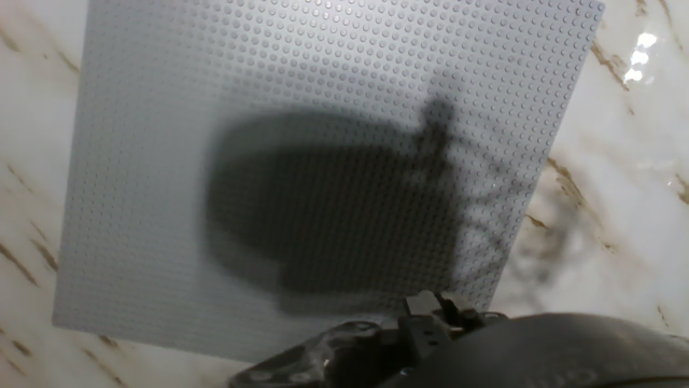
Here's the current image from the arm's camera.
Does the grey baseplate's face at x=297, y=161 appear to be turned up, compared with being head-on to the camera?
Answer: No.
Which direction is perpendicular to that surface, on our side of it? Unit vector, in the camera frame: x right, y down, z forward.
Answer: (0.05, 0.28, -0.96)
